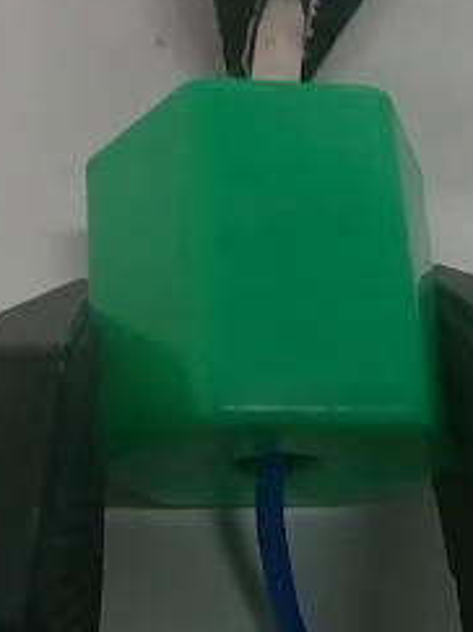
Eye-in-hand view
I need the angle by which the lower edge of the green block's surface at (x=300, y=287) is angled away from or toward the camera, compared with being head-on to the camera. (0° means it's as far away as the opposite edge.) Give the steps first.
Normal (right, down, forward): [0.16, -0.34, -0.93]
Result: toward by 22°
